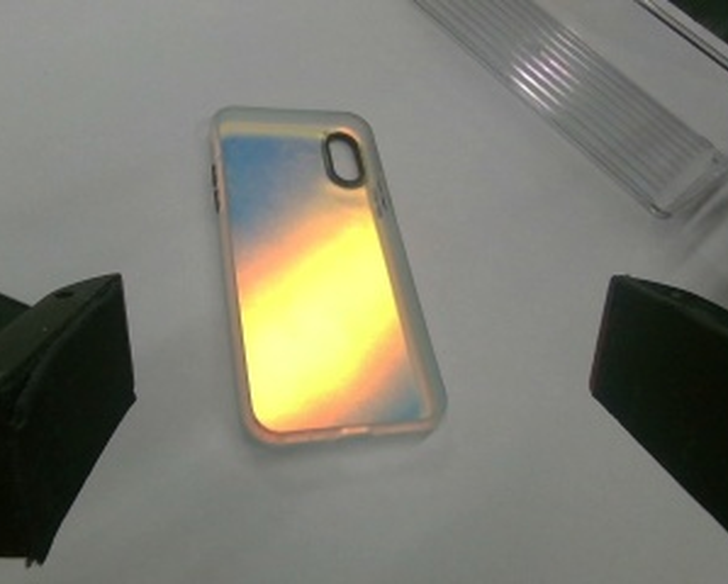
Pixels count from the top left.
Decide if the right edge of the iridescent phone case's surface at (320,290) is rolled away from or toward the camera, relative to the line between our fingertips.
Away from the camera.
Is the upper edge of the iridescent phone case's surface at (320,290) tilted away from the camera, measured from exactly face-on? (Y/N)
Y
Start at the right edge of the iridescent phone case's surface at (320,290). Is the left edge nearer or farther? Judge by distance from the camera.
Nearer.
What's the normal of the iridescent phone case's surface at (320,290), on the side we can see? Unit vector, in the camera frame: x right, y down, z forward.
x=0.32, y=-0.47, z=-0.82
